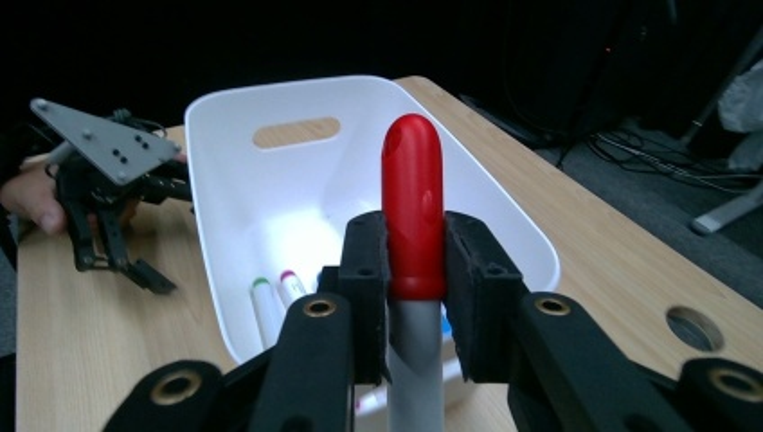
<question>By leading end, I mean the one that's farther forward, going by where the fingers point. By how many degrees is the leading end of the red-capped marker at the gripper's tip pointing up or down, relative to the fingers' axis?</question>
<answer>up by 64°</answer>
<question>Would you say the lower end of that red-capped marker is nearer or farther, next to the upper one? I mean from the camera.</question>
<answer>nearer</answer>
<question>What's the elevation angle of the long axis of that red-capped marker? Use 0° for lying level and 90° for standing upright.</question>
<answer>37°</answer>
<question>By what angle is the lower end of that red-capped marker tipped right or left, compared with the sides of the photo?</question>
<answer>right by 4°</answer>
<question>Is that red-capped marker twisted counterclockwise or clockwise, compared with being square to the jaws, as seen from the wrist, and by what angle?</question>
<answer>counterclockwise by 4°</answer>
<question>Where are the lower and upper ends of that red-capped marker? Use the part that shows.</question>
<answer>[420, 300] and [408, 114]</answer>
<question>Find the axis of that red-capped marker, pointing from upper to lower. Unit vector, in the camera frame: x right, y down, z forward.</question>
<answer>[0.05, 0.99, -0.14]</answer>
